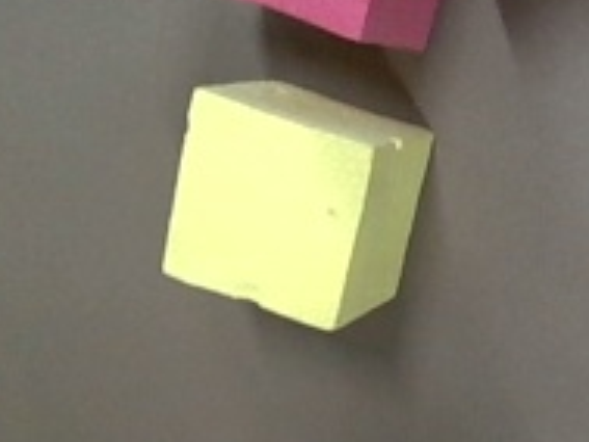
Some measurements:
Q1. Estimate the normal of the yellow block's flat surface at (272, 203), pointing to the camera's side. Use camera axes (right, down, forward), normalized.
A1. (-0.37, 0.13, -0.92)

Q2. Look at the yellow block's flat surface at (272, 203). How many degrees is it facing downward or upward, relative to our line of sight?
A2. down by 7 degrees

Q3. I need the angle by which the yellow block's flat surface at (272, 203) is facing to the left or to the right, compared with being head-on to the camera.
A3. left by 23 degrees

